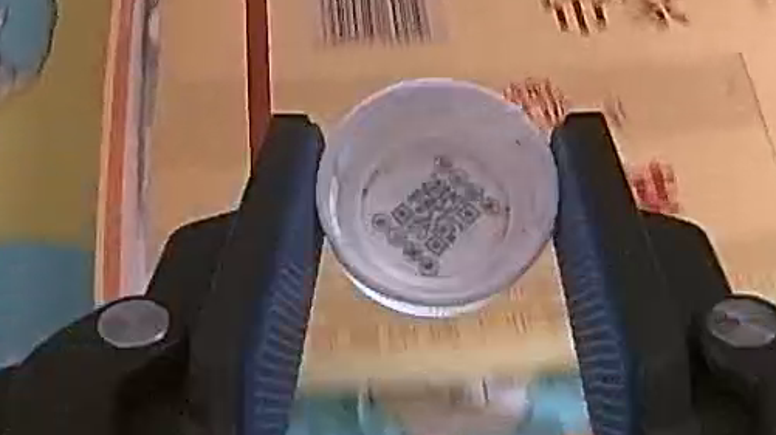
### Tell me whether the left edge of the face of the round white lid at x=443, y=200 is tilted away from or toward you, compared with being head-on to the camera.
Toward.

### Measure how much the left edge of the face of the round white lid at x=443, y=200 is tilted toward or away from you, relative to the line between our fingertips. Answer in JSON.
{"direction": "toward", "degrees": 11}

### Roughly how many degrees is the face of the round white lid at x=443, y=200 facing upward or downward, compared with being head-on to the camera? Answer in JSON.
{"direction": "up", "degrees": 4}

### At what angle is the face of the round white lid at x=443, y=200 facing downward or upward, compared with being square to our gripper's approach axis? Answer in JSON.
{"direction": "up", "degrees": 38}

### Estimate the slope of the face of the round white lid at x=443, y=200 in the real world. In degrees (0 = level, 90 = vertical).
26 deg.

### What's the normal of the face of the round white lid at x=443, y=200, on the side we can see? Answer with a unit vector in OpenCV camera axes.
(0.14, -0.05, -0.99)

